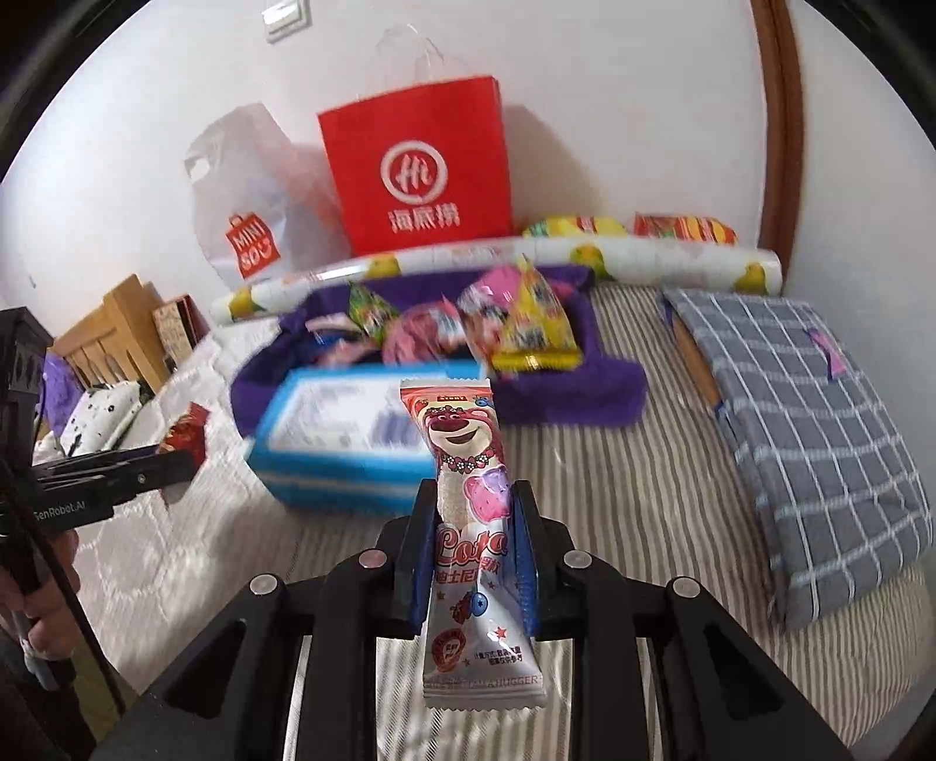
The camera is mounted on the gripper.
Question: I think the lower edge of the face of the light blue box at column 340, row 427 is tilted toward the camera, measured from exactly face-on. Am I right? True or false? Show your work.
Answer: Normal (right, down, forward): x=-0.14, y=-0.72, z=-0.68
Result: true

